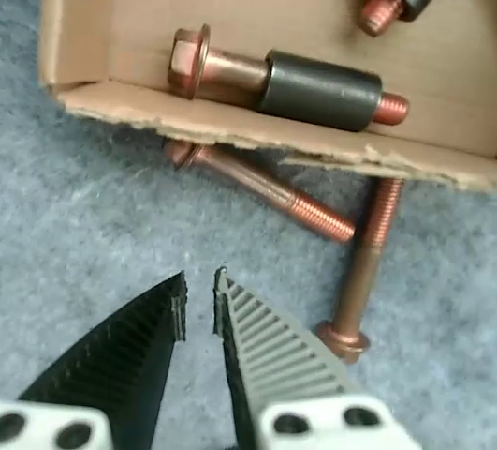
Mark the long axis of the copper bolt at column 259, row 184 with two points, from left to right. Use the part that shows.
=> column 170, row 135 and column 353, row 235
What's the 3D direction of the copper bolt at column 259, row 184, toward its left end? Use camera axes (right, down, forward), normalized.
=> x=-0.81, y=-0.41, z=-0.41
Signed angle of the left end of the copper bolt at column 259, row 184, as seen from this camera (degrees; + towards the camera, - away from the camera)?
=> 24
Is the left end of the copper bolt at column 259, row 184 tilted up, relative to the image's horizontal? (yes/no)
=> yes
